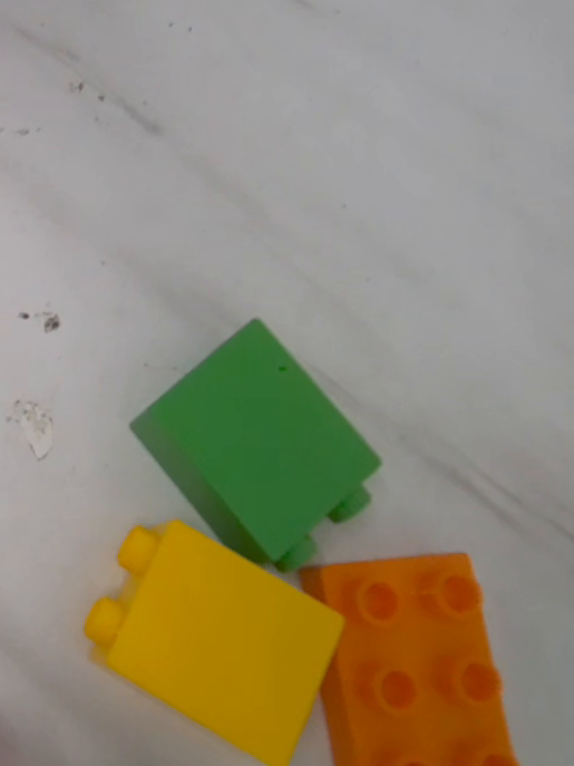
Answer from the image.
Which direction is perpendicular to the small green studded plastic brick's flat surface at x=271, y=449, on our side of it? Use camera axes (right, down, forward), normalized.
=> x=0.43, y=-0.27, z=-0.86
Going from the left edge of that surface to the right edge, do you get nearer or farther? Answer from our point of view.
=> farther
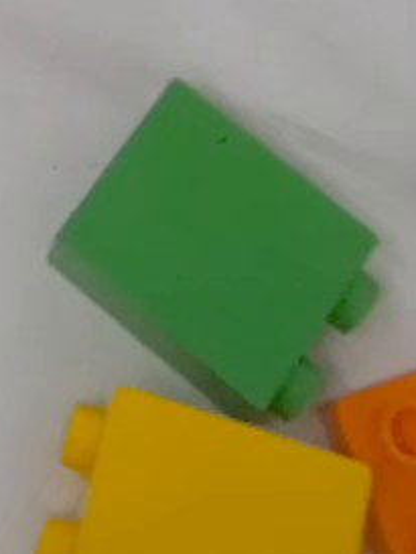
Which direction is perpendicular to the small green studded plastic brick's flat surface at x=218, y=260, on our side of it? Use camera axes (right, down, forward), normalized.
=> x=0.21, y=-0.21, z=-0.96
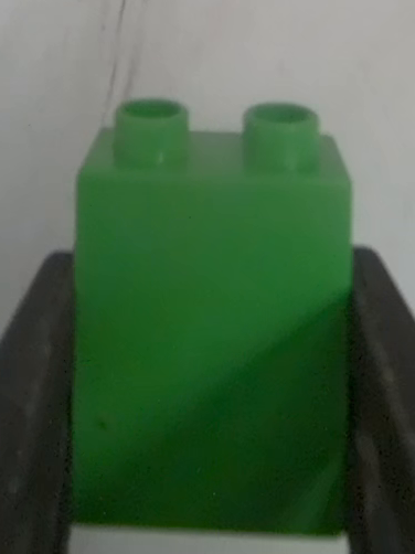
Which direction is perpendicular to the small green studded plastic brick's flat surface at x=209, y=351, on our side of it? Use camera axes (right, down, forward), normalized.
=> x=-0.02, y=0.40, z=-0.91
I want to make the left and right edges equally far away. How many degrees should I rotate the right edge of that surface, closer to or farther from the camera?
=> turn it 1 degree farther from the camera
